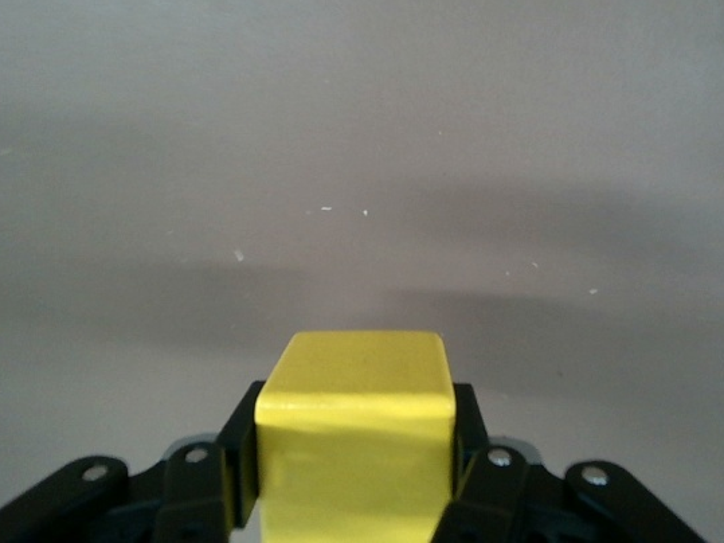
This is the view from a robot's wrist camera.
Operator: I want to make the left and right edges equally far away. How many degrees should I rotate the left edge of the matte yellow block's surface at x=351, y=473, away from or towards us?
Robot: turn it towards us by 2°
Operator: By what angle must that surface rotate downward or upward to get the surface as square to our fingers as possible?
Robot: turn it up by 2°
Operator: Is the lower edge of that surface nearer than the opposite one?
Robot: nope
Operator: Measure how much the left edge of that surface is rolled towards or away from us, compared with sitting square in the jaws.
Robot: towards by 2°
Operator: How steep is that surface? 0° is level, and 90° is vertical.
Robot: 7°
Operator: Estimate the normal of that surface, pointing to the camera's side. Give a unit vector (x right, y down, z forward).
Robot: [-0.02, 0.24, -0.97]
